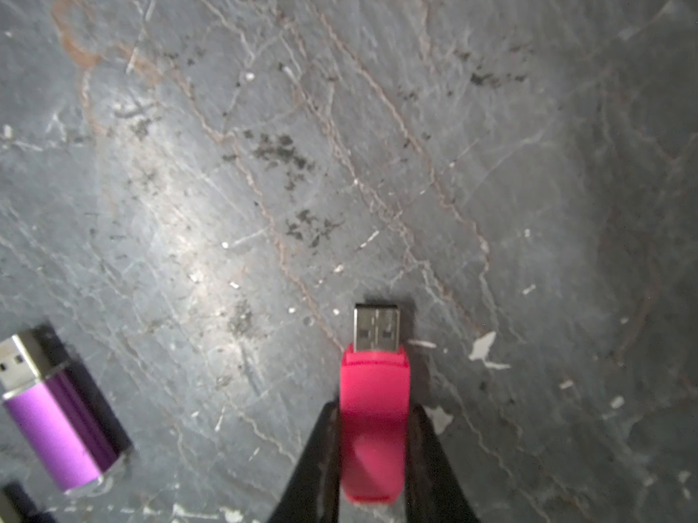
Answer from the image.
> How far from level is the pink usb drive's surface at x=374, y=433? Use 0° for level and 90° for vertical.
7 degrees.
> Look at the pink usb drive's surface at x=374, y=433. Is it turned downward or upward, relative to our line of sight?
Down.
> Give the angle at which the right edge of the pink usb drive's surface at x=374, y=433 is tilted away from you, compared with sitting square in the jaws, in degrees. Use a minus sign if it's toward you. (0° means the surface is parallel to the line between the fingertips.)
1
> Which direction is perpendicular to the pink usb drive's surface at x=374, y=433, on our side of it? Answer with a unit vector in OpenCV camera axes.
x=-0.07, y=0.15, z=-0.99
